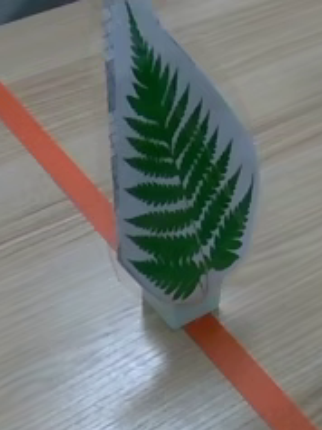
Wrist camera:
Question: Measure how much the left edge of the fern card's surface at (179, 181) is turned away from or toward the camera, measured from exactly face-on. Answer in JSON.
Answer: {"direction": "toward", "degrees": 31}

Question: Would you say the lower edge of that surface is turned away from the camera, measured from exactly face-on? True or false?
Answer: True.

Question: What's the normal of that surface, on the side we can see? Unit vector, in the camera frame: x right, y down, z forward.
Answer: [0.48, 0.28, -0.83]

